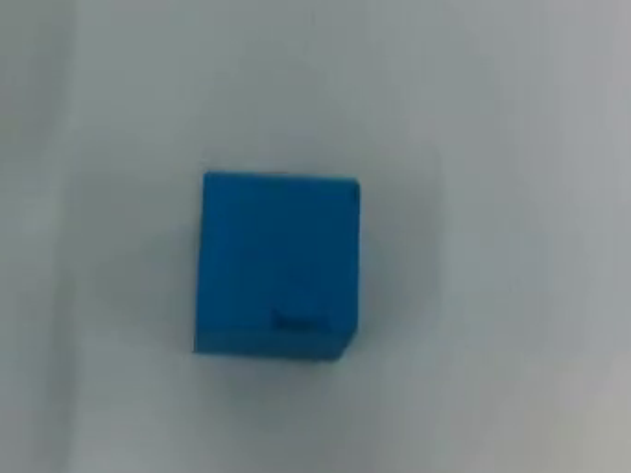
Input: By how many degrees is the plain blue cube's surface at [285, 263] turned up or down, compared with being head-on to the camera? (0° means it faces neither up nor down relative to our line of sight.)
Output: 15° up
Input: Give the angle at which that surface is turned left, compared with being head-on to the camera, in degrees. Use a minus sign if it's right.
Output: -5
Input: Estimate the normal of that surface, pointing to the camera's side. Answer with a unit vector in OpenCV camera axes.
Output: x=0.10, y=-0.29, z=-0.95
